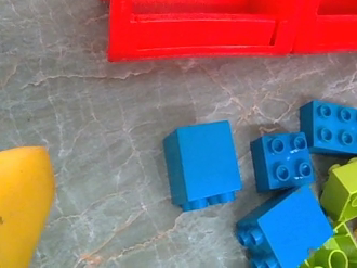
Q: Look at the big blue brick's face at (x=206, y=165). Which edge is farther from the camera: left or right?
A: the right edge
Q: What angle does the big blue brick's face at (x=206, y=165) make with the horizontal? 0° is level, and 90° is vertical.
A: 3°
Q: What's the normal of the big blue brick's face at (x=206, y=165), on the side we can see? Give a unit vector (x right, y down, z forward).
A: (0.22, -0.18, -0.96)
